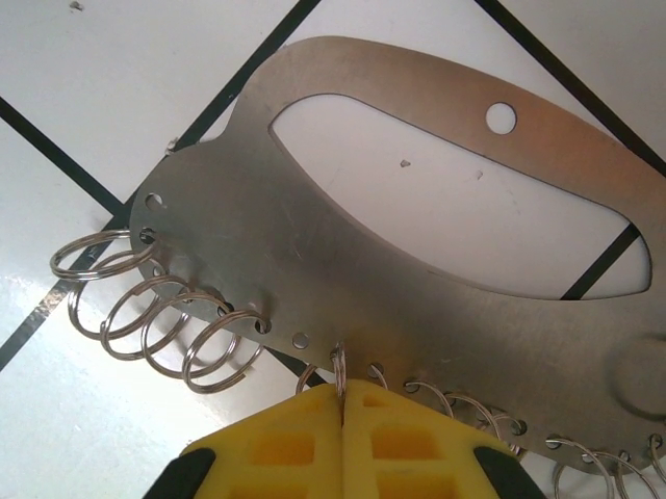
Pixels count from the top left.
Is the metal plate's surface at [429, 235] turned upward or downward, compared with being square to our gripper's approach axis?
up
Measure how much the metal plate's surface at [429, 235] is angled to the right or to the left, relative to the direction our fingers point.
right by 1 degree
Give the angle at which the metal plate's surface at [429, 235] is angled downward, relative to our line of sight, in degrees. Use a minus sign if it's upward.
1
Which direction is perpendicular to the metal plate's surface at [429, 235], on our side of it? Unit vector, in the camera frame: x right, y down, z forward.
(0.01, 0.04, -1.00)
